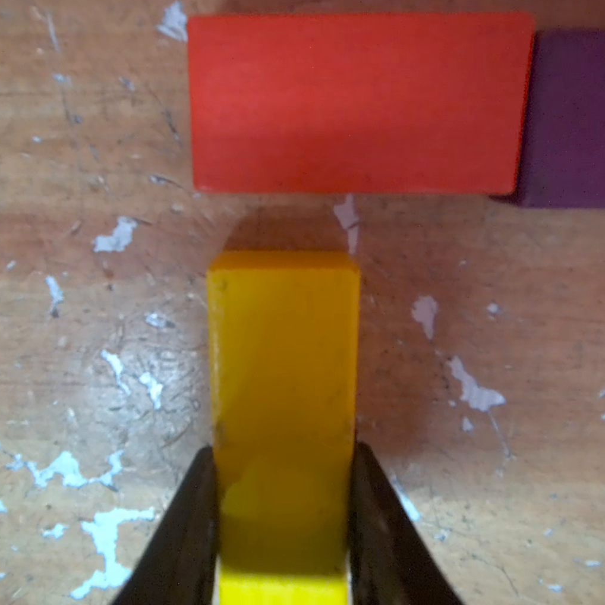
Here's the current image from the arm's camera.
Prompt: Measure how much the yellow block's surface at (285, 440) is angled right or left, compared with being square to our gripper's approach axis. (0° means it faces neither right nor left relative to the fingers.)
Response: 0°

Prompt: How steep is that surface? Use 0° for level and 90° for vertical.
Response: 3°

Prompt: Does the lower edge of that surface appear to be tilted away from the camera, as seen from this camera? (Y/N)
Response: Y

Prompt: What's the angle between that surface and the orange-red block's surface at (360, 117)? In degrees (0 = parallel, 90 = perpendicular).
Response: 3°

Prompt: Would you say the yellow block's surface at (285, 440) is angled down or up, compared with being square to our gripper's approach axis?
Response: up

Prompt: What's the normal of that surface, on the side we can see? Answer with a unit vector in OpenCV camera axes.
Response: (0.03, 0.29, -0.96)

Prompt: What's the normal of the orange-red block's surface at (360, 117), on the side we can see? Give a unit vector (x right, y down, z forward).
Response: (0.03, 0.35, -0.94)

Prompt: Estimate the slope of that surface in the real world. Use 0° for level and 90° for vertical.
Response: 1°

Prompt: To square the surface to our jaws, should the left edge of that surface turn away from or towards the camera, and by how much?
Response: 0°

